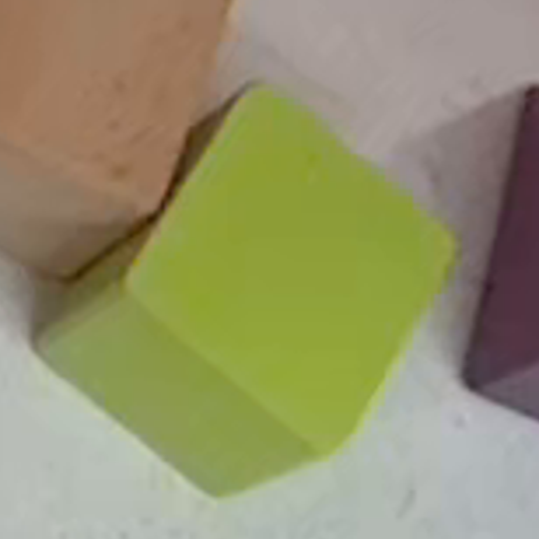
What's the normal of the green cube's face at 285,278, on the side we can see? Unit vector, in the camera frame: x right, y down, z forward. [0.39, -0.22, -0.90]
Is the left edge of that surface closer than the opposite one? yes
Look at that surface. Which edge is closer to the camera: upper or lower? lower
